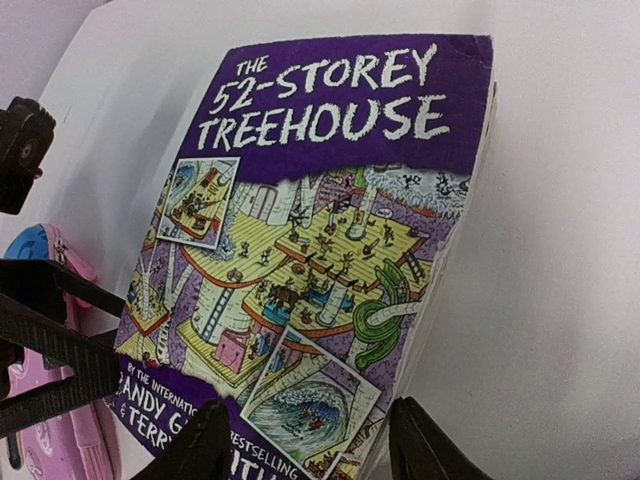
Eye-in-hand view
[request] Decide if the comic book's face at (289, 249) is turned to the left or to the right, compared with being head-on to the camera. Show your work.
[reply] Normal (right, down, forward): x=-0.43, y=-0.23, z=-0.87
Result: Left
